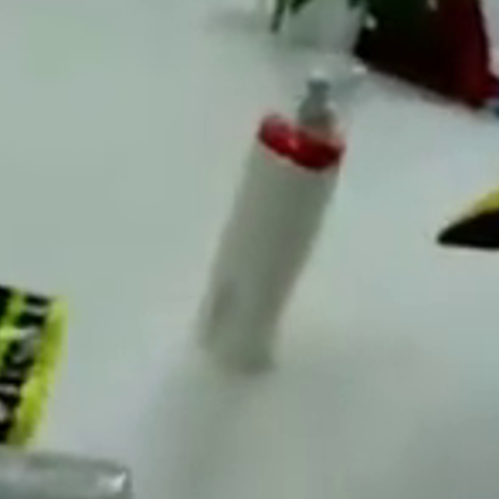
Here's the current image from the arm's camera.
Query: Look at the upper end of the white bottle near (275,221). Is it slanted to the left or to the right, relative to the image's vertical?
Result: Right
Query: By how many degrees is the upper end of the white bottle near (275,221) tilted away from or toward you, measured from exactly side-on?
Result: Toward by 24°
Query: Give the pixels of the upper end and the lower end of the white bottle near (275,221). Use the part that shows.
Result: (322,76) and (223,364)
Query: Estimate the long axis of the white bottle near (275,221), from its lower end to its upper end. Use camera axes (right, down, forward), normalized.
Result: [0.30, -0.85, -0.43]
